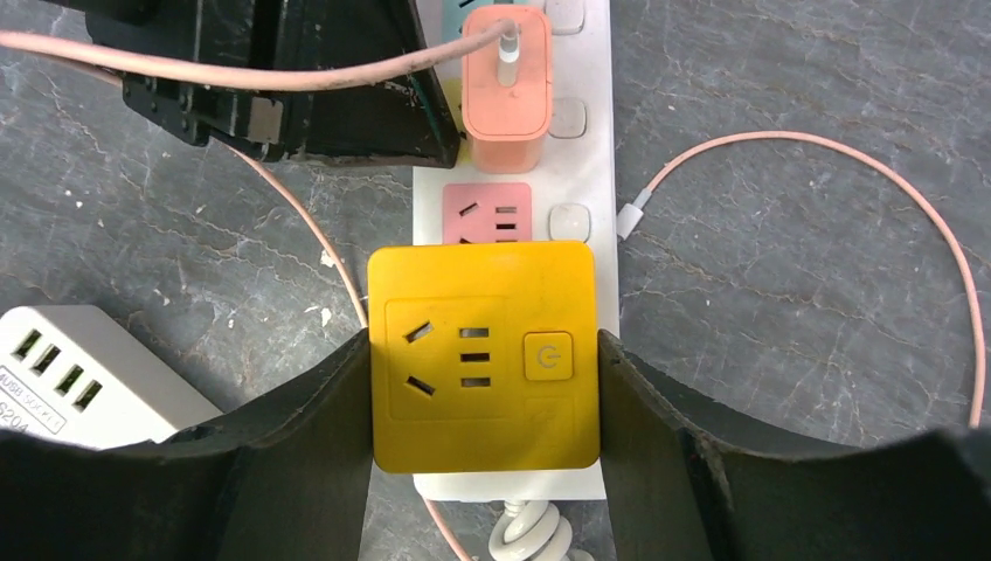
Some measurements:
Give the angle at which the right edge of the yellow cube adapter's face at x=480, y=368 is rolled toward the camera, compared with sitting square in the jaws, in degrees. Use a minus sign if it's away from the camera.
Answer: -1
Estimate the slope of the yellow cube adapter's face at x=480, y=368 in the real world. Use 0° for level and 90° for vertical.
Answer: 3°
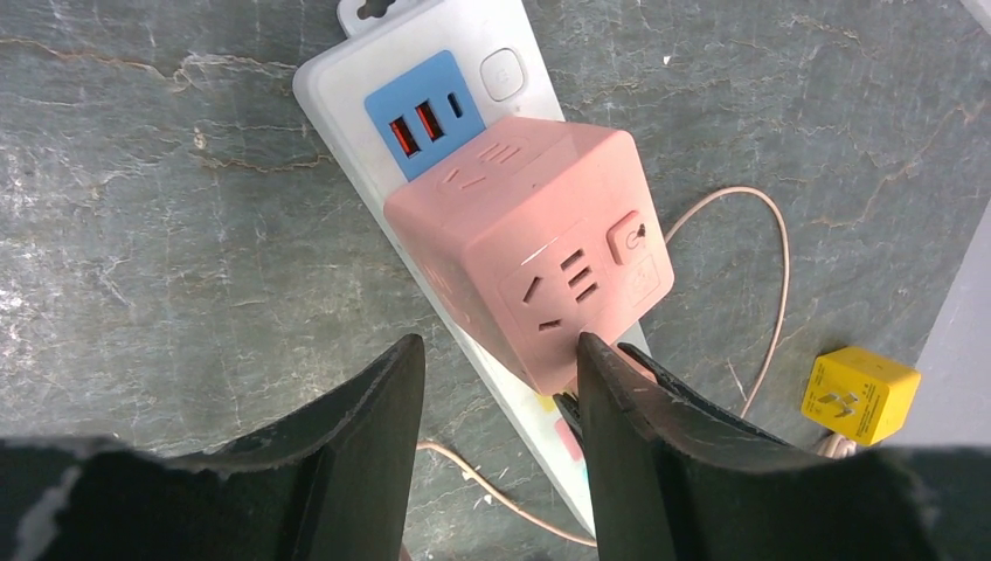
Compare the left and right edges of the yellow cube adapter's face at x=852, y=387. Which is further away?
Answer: the left edge
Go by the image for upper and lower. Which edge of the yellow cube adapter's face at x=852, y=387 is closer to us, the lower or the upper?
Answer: the upper edge
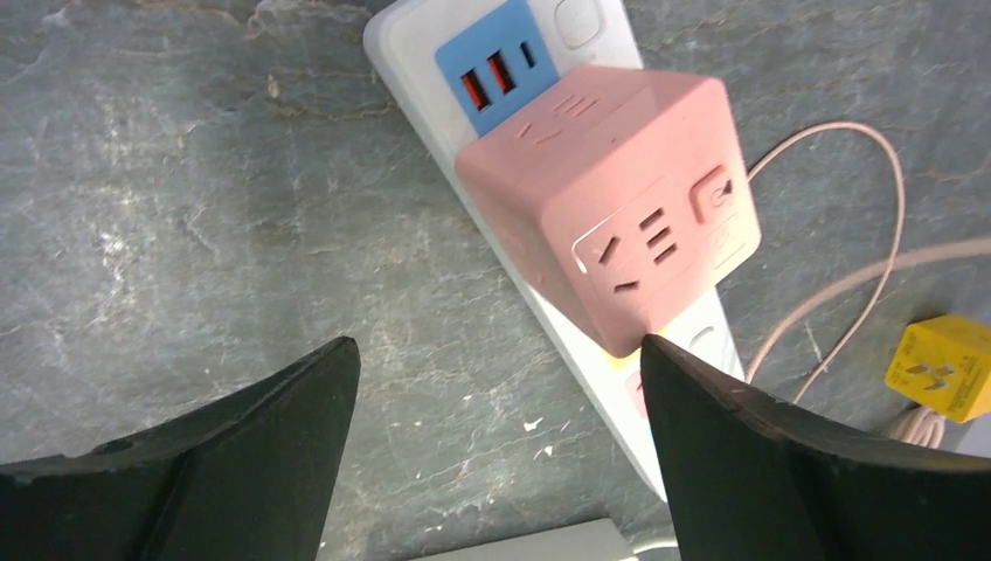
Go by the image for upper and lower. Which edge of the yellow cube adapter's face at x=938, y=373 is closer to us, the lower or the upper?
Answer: the upper edge
